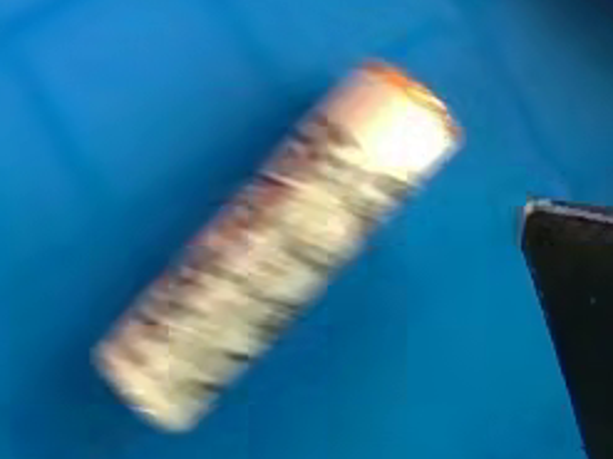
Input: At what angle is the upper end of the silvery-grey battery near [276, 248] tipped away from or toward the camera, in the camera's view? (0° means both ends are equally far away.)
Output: 3° away from the camera
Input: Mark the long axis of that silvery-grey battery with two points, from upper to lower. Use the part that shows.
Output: [427, 89] and [127, 403]
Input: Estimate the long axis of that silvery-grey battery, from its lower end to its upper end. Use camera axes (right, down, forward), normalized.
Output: x=0.68, y=-0.73, z=0.08
